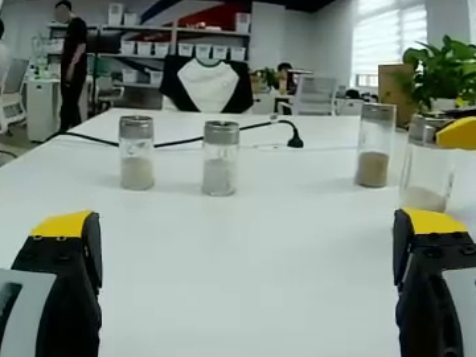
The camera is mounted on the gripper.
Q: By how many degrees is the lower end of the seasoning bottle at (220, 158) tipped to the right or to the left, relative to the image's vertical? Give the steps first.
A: Ends: lower (218, 195); upper (222, 121)
Result: 3° left.
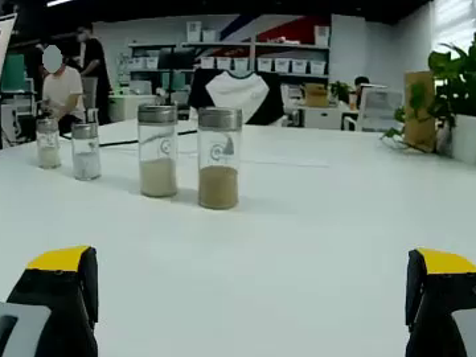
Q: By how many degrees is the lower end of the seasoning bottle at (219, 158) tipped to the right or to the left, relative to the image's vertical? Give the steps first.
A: Ends: lower (219, 208); upper (220, 107)
Result: 1° left.
